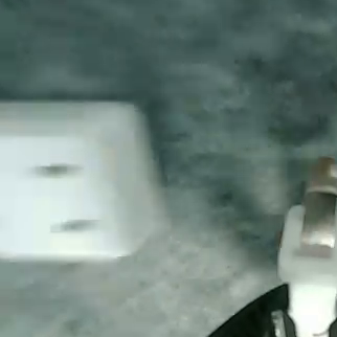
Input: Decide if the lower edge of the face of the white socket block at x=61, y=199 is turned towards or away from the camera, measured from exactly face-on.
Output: away
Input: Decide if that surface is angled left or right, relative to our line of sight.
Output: left
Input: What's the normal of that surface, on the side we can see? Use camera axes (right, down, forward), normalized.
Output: (-0.28, 0.40, -0.87)
